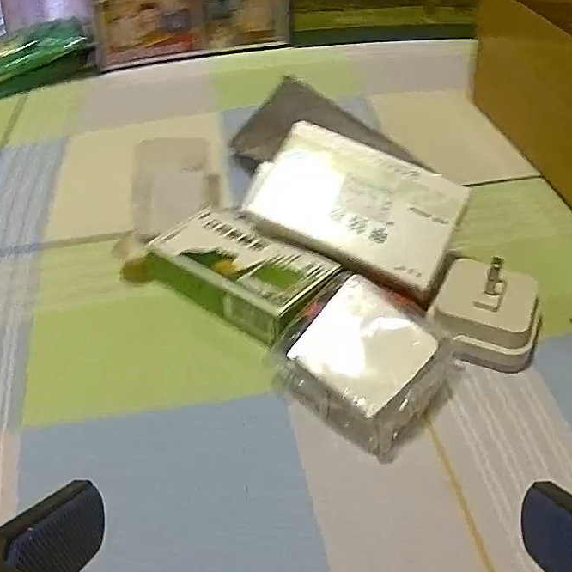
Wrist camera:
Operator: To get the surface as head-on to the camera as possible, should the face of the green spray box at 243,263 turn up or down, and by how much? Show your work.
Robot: Normal (right, down, forward): [-0.05, -0.77, -0.64]
Result: turn it 52° down
